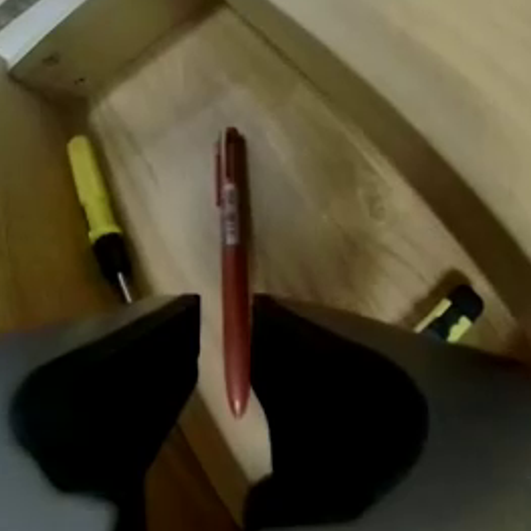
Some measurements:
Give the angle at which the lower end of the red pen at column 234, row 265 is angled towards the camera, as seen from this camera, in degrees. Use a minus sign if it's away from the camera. 2
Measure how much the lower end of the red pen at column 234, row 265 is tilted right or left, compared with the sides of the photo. 2° right.
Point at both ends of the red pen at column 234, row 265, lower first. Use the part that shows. column 238, row 416 and column 230, row 128
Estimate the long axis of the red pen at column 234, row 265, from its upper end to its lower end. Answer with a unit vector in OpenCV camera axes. (0.05, 1.00, -0.03)
